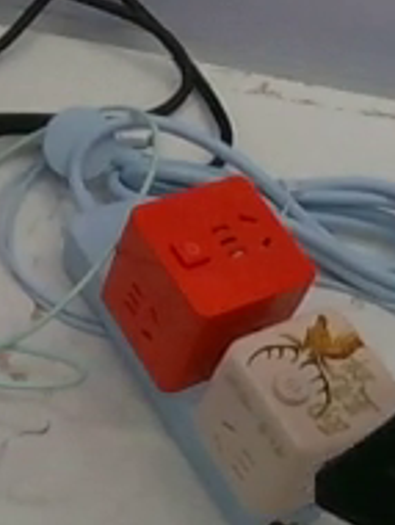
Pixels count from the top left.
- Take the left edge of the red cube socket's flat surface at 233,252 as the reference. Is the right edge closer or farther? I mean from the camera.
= Farther.
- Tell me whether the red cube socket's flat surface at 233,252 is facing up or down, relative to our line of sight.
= Up.
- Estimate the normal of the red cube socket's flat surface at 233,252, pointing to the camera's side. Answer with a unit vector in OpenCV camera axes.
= x=0.26, y=-0.61, z=-0.75
